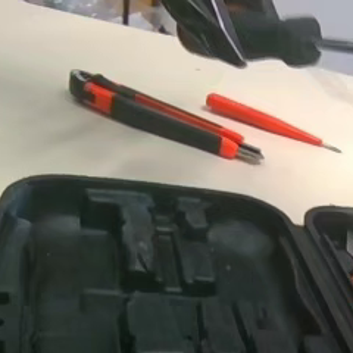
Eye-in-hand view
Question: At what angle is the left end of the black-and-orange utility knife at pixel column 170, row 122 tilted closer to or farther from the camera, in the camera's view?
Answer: farther by 15 degrees

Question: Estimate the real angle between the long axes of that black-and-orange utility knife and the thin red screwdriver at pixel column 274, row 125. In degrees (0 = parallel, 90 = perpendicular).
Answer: 6 degrees

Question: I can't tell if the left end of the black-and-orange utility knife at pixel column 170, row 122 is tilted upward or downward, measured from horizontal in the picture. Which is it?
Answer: up

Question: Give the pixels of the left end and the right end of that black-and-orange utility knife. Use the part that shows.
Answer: column 67, row 84 and column 262, row 156

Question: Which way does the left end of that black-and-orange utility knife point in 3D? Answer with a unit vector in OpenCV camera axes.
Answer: (-0.93, -0.30, 0.22)

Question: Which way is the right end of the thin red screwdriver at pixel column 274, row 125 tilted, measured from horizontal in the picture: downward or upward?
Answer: down

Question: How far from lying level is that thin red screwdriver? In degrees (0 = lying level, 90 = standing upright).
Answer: 9 degrees

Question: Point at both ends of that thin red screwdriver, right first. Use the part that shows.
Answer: column 339, row 150 and column 205, row 100

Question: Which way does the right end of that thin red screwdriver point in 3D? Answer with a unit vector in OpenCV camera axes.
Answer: (0.95, 0.29, -0.11)

